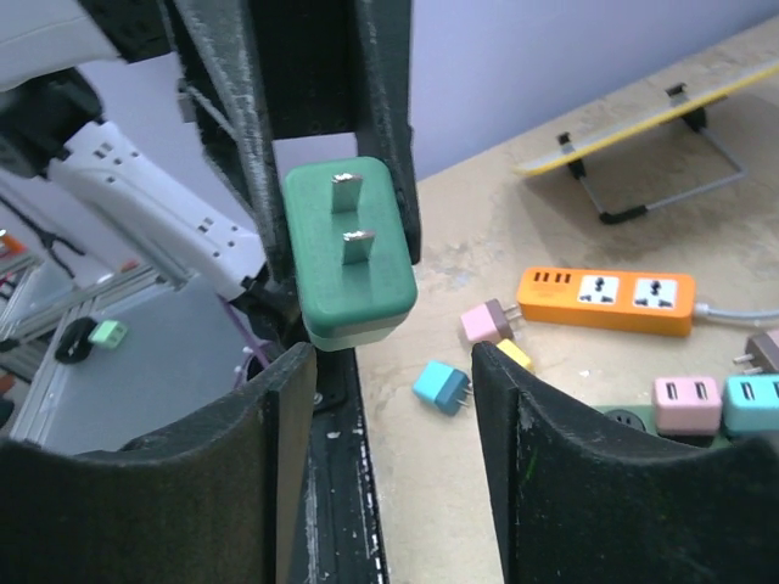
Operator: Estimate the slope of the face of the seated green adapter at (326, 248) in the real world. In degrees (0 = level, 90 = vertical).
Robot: 40 degrees.
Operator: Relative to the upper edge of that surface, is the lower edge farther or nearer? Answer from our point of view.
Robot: Nearer.
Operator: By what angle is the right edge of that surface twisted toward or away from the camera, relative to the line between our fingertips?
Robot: Away from the camera by 7 degrees.
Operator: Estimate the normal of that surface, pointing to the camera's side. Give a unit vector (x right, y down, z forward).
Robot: [0.10, -0.25, -0.96]
